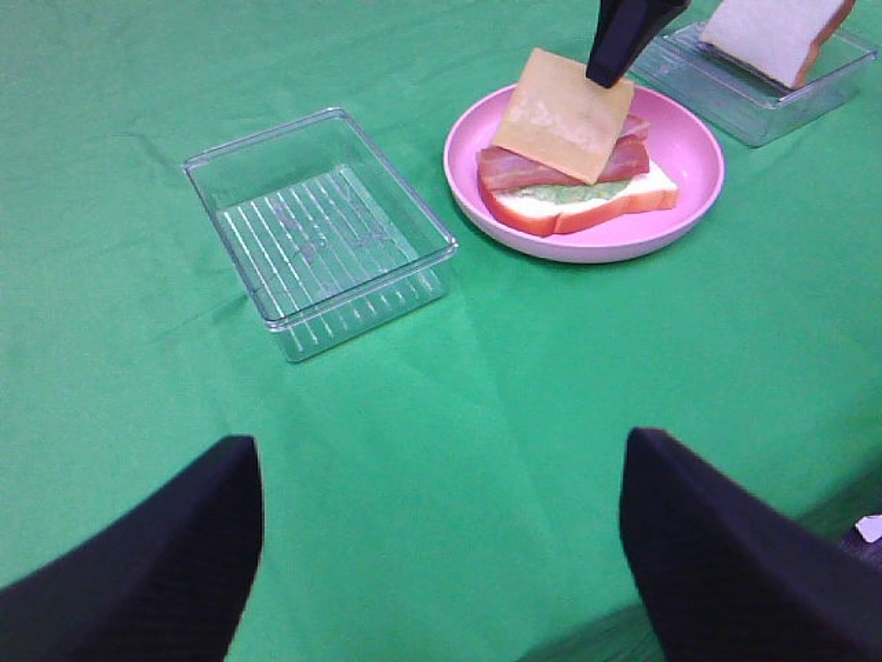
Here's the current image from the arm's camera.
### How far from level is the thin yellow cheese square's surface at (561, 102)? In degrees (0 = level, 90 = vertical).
41°.

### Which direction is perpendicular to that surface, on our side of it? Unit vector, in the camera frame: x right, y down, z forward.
(-0.22, 0.03, -0.97)

